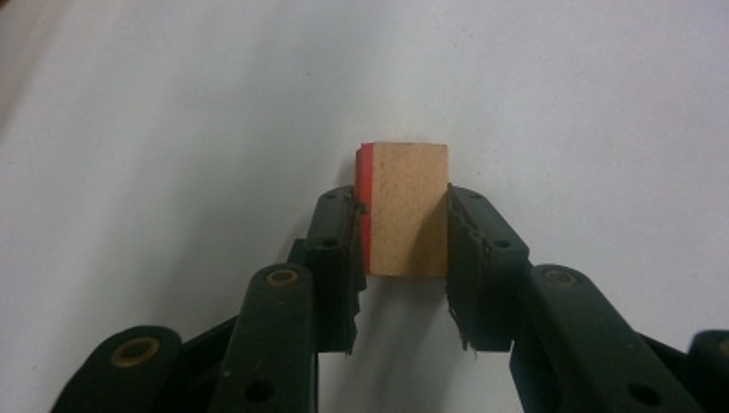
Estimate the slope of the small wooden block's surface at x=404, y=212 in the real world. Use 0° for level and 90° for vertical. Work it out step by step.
Normal (right, down, forward): [0.03, -0.06, -1.00]
Up: [-0.04, -0.13, -0.99]
Result: 6°.
